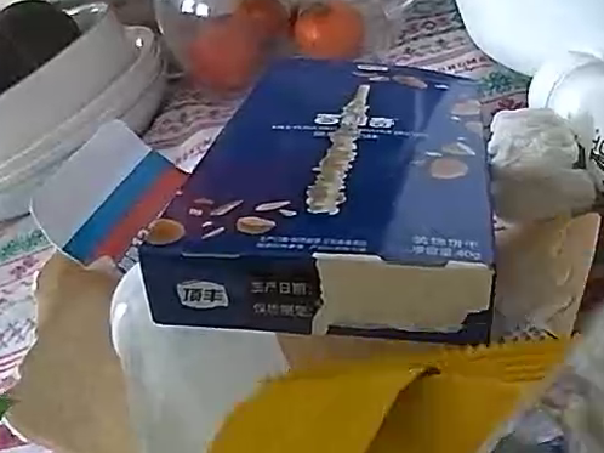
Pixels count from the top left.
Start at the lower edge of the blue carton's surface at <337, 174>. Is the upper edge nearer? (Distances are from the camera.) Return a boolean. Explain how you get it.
Normal (right, down, forward): (-0.05, -0.88, -0.47)
Result: false
